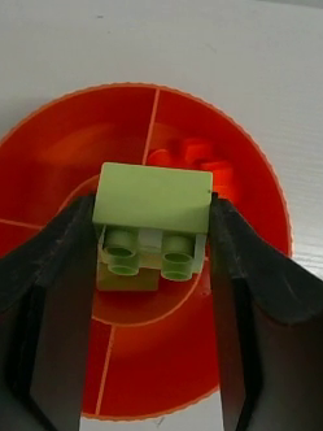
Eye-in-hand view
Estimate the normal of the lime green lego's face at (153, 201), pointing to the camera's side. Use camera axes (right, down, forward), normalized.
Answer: [0.02, -0.33, -0.94]
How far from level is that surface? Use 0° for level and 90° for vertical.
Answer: 18 degrees
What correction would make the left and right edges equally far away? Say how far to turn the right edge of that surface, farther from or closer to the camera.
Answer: 0 degrees
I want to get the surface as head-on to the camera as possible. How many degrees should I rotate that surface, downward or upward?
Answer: turn it down by 21 degrees
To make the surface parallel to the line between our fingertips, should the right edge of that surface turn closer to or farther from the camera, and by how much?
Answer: turn it closer to the camera by 3 degrees
